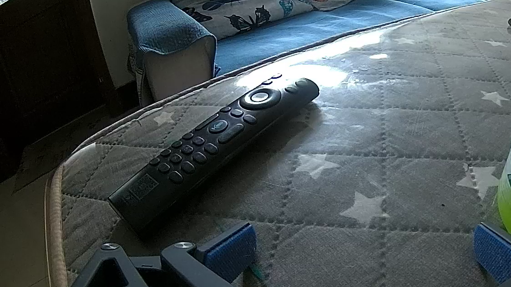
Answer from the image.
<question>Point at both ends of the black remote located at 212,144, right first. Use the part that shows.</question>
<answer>312,77 and 119,216</answer>
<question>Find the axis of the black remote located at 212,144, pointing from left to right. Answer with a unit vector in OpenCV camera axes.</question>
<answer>(0.71, -0.52, 0.47)</answer>
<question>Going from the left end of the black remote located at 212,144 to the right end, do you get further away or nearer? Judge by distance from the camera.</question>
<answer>Further away.</answer>
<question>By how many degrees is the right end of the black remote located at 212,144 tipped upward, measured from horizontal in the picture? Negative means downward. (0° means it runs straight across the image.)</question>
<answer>36</answer>
